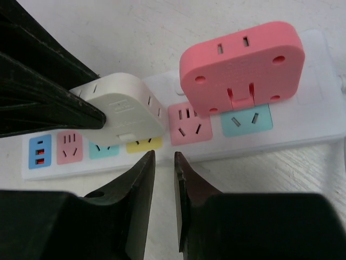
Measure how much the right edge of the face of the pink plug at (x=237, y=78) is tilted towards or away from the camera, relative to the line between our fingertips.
Away by 1 degree

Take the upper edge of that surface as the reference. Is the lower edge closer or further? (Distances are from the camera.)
Further

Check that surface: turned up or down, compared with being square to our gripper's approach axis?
Down

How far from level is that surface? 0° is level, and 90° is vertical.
76 degrees

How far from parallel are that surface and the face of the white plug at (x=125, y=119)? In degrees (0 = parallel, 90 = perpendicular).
5 degrees

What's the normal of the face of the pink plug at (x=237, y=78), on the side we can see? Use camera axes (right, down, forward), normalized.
(0.01, 0.90, -0.44)

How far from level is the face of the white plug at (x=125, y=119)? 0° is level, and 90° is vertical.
72 degrees

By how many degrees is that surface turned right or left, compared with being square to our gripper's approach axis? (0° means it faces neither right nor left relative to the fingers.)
Right by 1 degree

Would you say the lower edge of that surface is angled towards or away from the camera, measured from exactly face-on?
Away

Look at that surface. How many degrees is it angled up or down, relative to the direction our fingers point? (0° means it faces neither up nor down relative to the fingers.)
Down by 9 degrees

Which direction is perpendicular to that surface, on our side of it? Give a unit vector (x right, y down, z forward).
(0.00, 0.86, -0.52)

